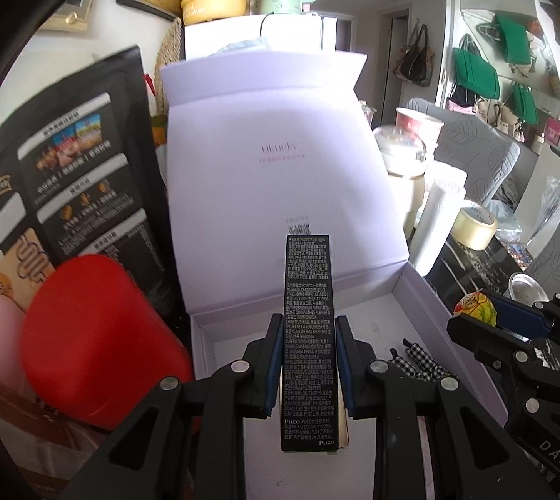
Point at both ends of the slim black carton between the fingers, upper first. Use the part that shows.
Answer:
<308, 234> and <309, 451>
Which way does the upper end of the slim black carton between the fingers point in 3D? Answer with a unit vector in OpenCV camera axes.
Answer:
[0.06, -0.83, 0.56]
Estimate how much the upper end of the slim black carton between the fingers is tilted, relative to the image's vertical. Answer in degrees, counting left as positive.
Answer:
0
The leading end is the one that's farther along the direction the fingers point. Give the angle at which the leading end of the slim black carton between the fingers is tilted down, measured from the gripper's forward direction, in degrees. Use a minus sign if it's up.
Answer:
-43
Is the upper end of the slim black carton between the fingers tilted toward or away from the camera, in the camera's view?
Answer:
Away from the camera.
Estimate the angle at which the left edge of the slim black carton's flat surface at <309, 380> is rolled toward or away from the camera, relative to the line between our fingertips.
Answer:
Toward the camera by 2°.
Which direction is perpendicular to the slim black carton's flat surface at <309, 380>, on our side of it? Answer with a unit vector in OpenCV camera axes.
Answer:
[-0.05, -0.55, -0.84]
